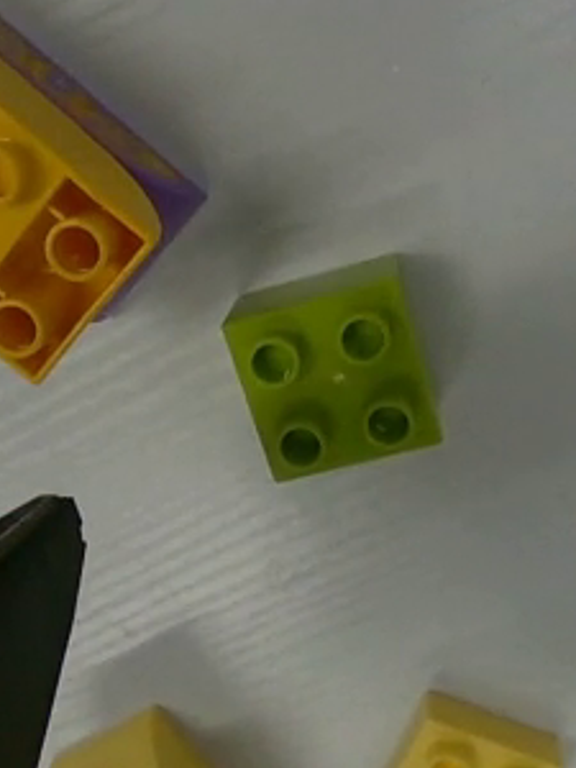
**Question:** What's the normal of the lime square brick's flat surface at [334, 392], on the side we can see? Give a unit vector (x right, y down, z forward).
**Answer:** [-0.07, 0.32, -0.95]

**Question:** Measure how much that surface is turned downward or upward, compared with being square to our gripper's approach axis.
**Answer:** 31 deg up

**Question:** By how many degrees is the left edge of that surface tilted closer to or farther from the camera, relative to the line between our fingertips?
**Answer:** 1 deg farther

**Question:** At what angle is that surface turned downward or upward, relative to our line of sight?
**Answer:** 19 deg down

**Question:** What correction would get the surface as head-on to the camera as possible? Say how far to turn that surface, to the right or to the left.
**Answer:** turn it 2 deg right

